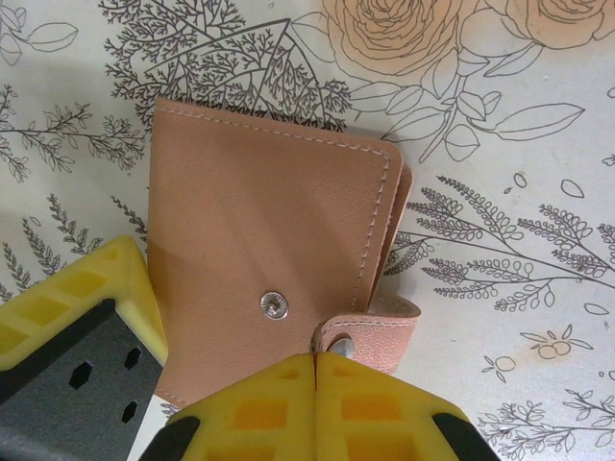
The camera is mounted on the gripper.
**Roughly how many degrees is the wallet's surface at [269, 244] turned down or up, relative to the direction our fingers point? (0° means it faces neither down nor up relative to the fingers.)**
11° up

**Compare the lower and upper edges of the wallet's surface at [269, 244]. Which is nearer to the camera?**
upper

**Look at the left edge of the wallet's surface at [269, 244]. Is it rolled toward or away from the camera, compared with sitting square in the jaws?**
away

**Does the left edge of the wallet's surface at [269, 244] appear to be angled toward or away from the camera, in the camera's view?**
away

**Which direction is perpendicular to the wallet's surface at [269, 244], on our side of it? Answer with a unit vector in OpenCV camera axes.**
[-0.27, 0.25, -0.93]

